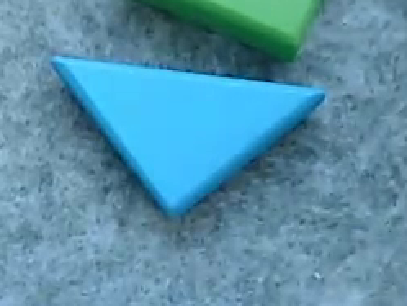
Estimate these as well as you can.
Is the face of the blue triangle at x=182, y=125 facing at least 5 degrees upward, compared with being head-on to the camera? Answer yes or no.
Yes
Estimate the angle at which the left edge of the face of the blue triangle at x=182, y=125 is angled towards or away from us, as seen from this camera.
0 degrees
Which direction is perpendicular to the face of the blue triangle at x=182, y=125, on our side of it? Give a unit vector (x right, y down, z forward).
(0.04, -0.24, -0.97)
